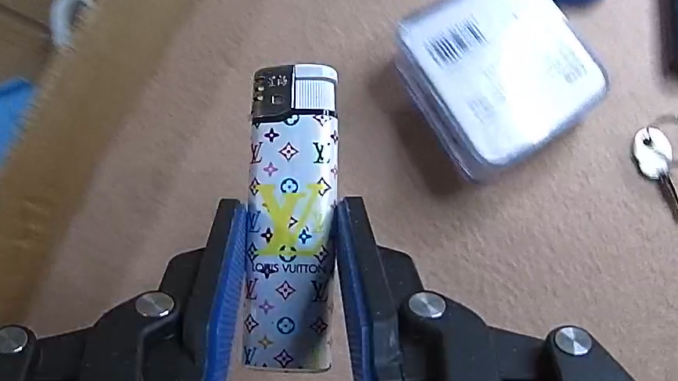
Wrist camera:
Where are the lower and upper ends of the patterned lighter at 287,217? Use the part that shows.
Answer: 287,370 and 288,63
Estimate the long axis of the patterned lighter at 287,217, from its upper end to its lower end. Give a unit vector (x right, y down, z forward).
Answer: x=0.02, y=0.99, z=-0.14
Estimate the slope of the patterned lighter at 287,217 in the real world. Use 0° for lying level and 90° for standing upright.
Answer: 4 deg
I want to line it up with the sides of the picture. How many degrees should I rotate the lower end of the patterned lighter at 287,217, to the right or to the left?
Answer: 0 deg
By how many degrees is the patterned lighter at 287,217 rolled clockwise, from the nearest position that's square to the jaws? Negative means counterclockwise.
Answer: 0
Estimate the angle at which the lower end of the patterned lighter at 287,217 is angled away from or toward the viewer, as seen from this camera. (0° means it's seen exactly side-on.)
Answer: toward the viewer by 5 deg
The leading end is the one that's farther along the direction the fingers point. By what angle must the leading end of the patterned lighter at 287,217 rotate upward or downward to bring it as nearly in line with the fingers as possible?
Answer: turn it downward by 55 deg
